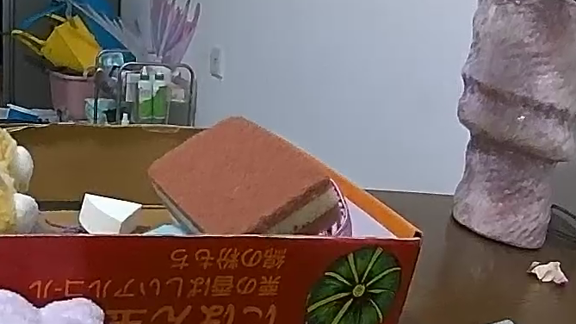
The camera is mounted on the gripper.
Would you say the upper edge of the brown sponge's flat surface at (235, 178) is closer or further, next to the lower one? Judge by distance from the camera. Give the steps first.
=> Normal (right, down, forward): (-0.26, -0.77, -0.58)
Result: further
